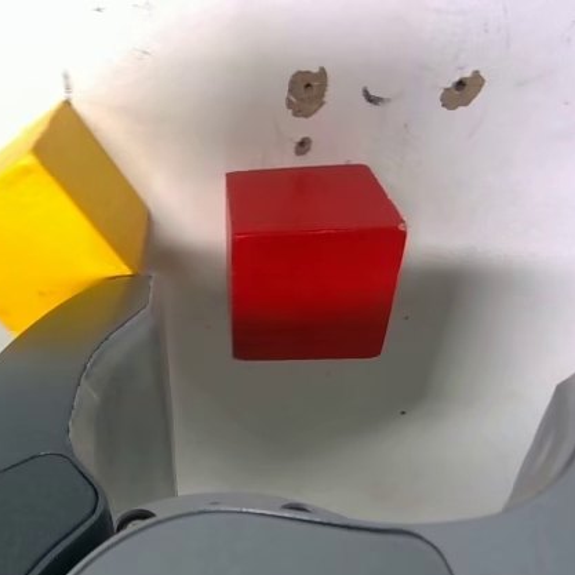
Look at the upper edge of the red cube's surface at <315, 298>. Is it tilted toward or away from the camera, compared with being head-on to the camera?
toward
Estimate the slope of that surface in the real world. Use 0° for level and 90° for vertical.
1°
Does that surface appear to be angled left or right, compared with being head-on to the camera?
right
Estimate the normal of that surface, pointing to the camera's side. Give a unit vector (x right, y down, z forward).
(0.13, 0.54, -0.83)
